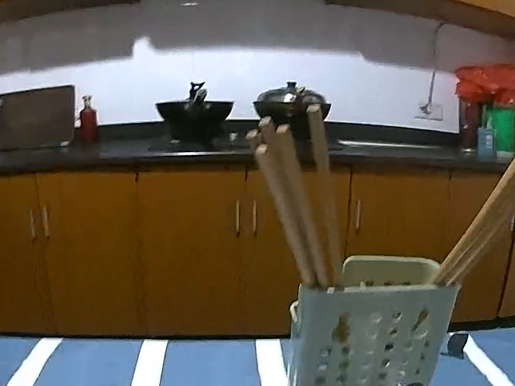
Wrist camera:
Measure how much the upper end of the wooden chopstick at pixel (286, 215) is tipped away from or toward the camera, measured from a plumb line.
22° toward
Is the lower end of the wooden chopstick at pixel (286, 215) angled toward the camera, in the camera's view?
nope
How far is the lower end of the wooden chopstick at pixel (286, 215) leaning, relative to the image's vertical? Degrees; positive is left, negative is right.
-19
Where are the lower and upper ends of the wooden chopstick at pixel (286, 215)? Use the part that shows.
(310, 286) and (261, 144)
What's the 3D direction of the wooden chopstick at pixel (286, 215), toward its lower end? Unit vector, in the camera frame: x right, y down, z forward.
[0.31, 0.83, 0.47]
